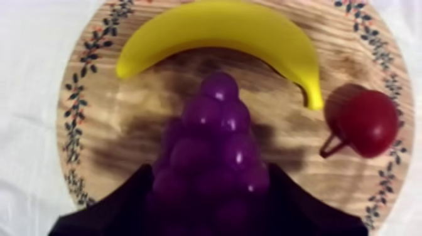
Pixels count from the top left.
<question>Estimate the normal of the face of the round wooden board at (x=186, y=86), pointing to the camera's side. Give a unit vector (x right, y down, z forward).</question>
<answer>x=-0.06, y=0.12, z=-0.99</answer>
